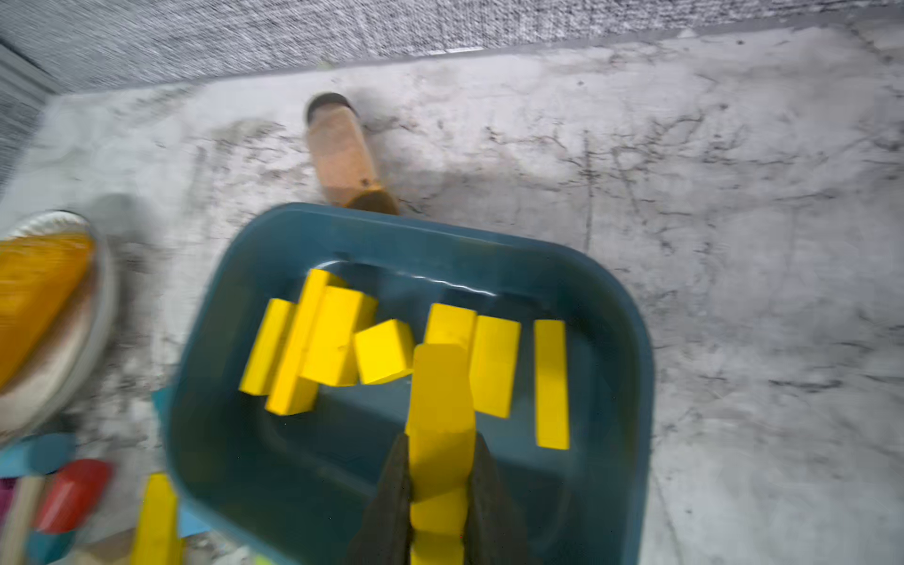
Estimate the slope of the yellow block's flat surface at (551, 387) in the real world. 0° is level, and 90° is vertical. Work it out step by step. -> Normal (right, down, forward): [-0.24, -0.29, -0.93]
Up: [-0.22, -0.26, -0.94]
Result: 2 degrees
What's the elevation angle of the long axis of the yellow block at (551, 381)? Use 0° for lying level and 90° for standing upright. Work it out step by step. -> Ends: upper (550, 320); lower (553, 448)
Axis, lower to upper (right, down, forward): [0.07, -0.96, 0.28]
Up: [-0.22, -0.26, -0.94]
Result: 2 degrees
